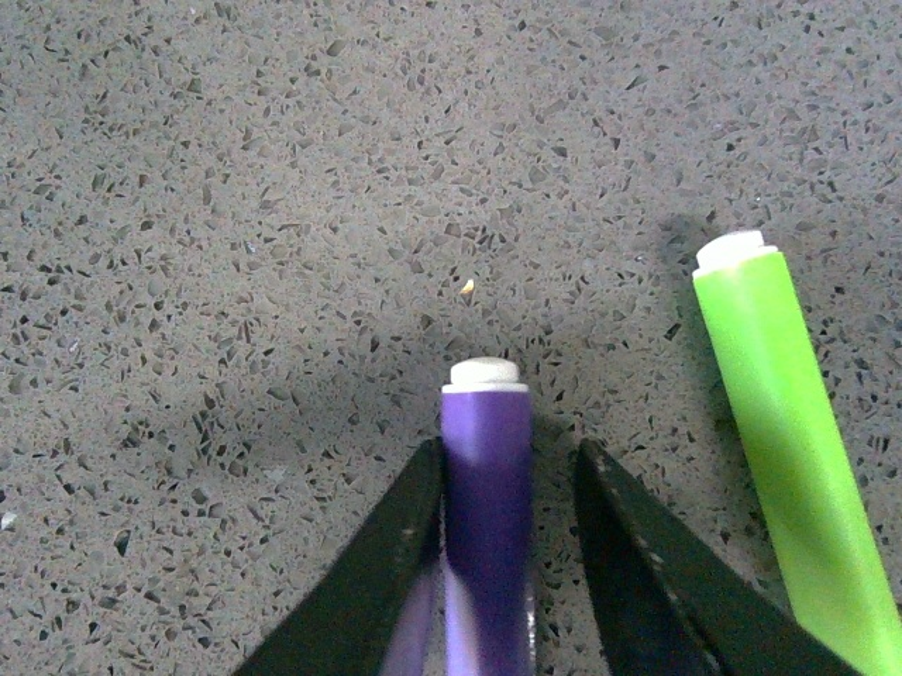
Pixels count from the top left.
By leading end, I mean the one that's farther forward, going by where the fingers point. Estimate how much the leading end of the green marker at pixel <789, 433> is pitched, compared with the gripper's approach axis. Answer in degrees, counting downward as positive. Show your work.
Ends: upper <725, 235>; lower <870, 675>
Axis, lower to upper (right, down, forward): (-0.24, -0.96, 0.15)
Fingers: (0.00, -0.49, 0.87)
Result: -51

